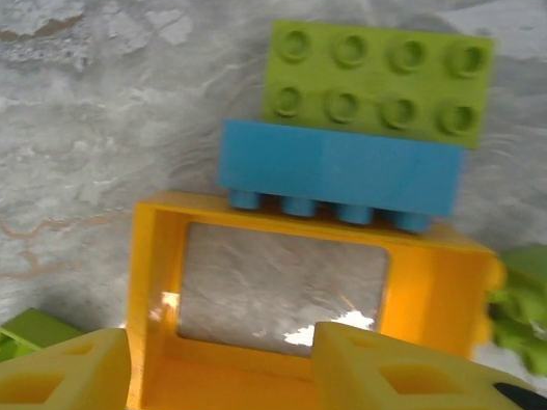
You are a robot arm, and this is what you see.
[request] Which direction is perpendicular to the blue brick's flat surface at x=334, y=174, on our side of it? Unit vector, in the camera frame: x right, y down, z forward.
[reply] [0.00, 0.10, -0.99]
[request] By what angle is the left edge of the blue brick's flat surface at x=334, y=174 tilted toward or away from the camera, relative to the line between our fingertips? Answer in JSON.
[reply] {"direction": "away", "degrees": 8}
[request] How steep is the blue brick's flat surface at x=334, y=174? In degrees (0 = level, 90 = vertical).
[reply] 1°
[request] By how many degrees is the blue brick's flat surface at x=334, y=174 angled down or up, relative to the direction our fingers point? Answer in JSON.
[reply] {"direction": "up", "degrees": 22}
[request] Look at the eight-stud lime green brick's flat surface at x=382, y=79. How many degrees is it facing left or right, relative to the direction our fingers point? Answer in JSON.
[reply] {"direction": "left", "degrees": 7}
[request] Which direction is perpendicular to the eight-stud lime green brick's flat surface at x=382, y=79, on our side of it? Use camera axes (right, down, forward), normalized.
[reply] [0.02, 0.12, -0.99]
